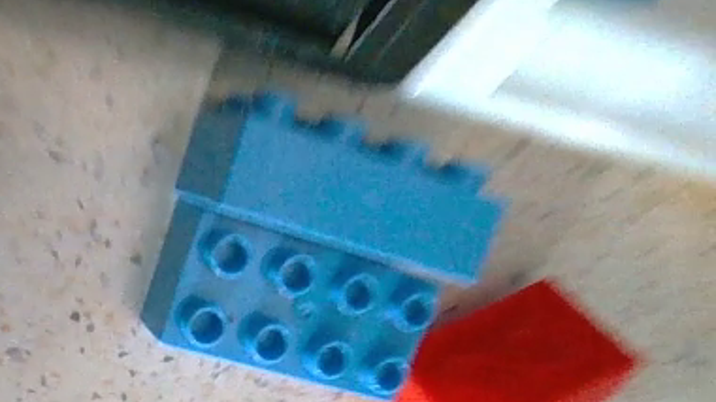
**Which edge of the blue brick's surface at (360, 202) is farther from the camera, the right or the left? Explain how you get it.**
Normal (right, down, forward): (0.49, 0.09, -0.86)
Result: Right

